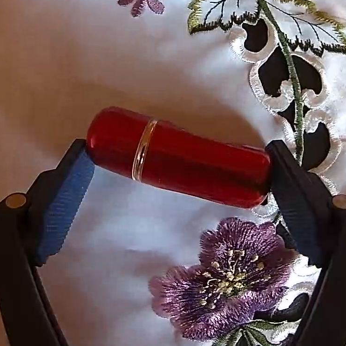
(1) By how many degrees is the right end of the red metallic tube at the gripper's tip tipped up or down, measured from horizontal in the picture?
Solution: 18° down
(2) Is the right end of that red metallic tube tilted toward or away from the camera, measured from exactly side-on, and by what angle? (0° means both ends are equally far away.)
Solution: 1° toward the camera
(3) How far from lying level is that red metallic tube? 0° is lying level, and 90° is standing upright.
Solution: 1°
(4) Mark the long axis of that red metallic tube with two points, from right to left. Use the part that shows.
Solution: 269,187 and 88,130
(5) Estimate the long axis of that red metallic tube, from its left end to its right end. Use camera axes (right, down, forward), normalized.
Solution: x=0.95, y=0.31, z=-0.02
